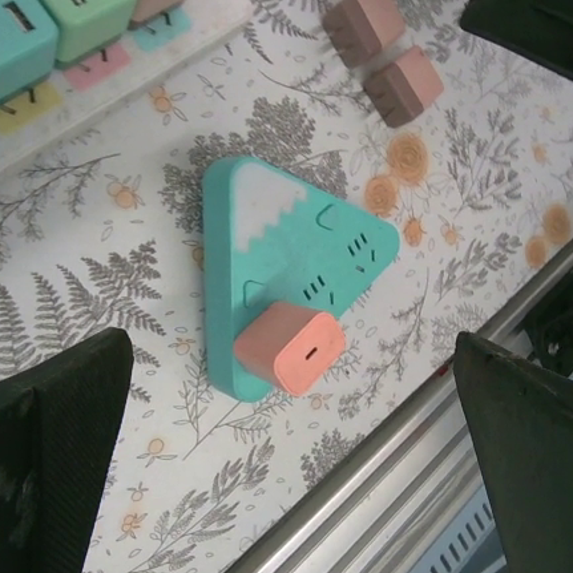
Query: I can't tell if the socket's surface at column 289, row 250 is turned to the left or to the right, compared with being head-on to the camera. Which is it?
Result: right
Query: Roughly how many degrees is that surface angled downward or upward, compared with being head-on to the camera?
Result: down by 4°
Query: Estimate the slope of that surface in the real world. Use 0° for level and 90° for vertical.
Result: 11°
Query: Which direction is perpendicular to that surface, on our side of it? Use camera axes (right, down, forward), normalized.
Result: (0.59, 0.11, -0.80)
